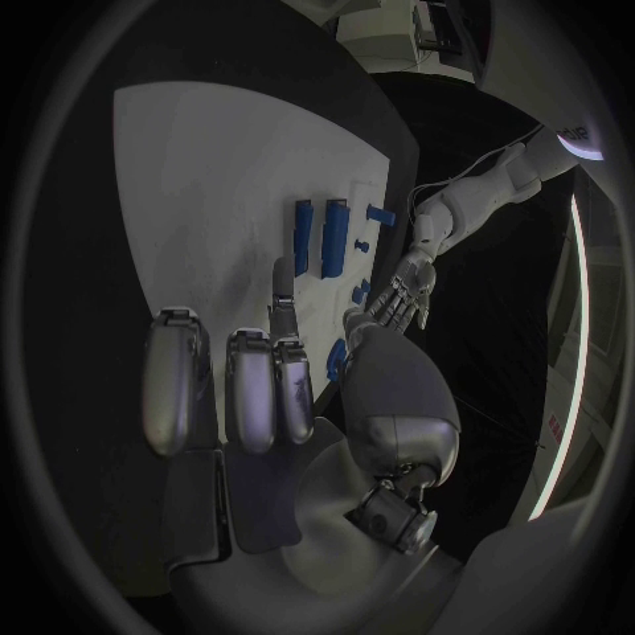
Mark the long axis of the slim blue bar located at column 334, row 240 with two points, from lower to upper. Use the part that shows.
column 331, row 278 and column 338, row 200

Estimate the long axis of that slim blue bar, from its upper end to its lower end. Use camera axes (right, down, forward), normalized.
x=-0.08, y=0.81, z=0.59

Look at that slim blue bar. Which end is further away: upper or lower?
the lower end

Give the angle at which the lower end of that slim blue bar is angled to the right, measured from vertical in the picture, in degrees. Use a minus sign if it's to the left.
-6

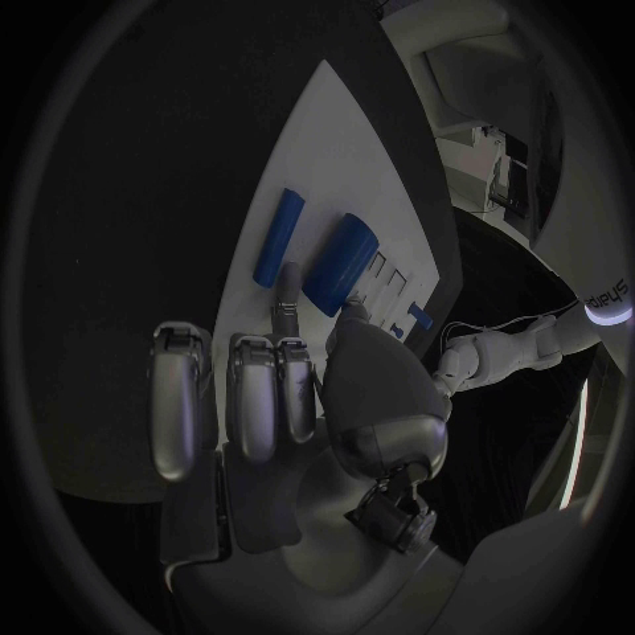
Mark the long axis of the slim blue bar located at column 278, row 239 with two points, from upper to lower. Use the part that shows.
column 296, row 192 and column 261, row 285

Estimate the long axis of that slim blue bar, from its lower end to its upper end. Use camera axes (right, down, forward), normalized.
x=0.46, y=-0.82, z=-0.32

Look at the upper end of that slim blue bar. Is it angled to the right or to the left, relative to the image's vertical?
right

